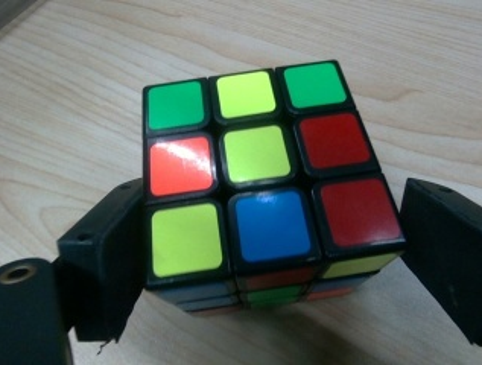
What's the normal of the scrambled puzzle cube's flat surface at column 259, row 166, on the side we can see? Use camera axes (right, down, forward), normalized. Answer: [-0.06, -0.40, -0.92]
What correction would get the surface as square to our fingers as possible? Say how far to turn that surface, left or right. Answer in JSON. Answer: {"turn": "right", "degrees": 4}
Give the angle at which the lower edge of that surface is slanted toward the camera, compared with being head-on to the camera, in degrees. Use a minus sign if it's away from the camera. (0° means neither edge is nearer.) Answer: 26
